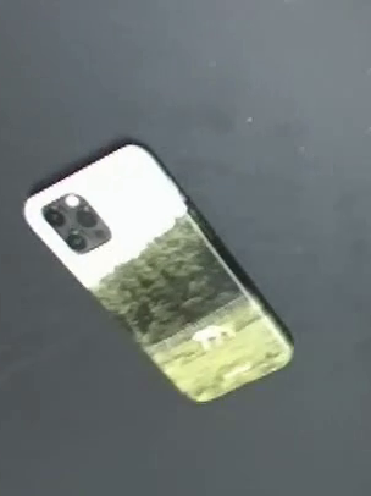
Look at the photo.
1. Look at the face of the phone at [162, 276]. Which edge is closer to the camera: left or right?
Right
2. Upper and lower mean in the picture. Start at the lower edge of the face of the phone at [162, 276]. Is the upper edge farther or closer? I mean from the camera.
Closer
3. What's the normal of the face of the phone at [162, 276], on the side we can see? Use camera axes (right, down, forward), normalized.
[-0.14, 0.45, -0.88]
